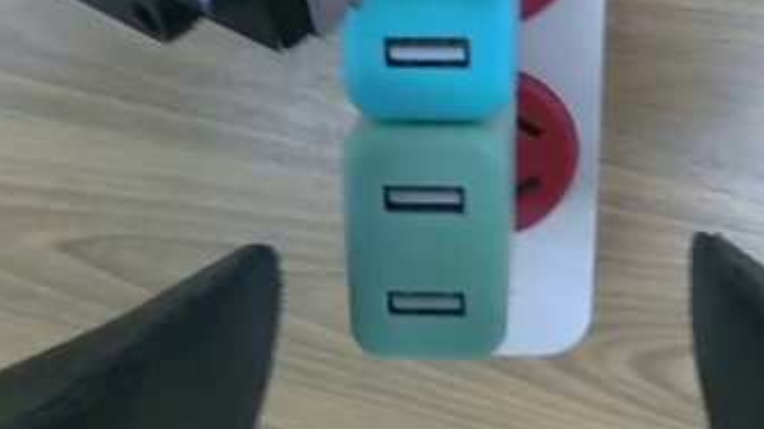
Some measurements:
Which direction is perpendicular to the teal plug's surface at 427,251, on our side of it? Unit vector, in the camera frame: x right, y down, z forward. (-0.14, 0.42, -0.90)
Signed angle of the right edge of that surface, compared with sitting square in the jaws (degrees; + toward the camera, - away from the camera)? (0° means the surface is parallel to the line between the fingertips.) 0
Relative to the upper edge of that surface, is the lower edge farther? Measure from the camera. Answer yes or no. yes
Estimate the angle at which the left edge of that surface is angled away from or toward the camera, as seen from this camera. 6° away from the camera
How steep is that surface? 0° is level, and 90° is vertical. 5°
